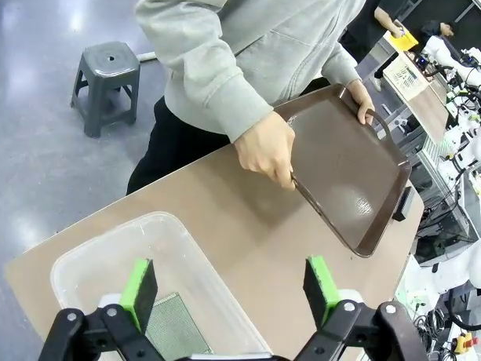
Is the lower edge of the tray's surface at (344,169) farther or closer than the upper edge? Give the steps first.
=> Normal (right, down, forward): x=0.39, y=-0.46, z=-0.80
Result: Closer
